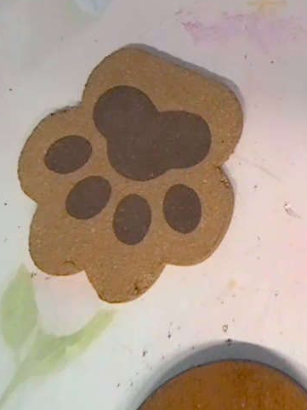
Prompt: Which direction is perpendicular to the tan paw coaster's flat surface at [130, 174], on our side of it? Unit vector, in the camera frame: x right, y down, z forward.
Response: x=-0.39, y=-0.12, z=-0.91

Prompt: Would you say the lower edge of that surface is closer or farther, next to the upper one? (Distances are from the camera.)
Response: Closer

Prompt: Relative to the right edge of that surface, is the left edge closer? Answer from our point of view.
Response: No

